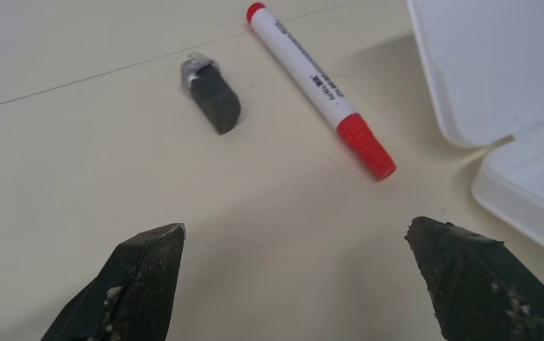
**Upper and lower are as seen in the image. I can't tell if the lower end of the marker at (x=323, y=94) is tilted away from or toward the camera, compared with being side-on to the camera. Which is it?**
Toward the camera.

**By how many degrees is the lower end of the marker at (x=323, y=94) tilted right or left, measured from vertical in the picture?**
39 degrees right.

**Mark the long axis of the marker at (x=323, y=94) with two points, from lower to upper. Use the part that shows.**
(x=388, y=175) and (x=251, y=5)

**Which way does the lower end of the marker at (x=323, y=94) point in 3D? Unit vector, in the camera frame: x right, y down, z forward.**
(0.46, 0.74, -0.48)

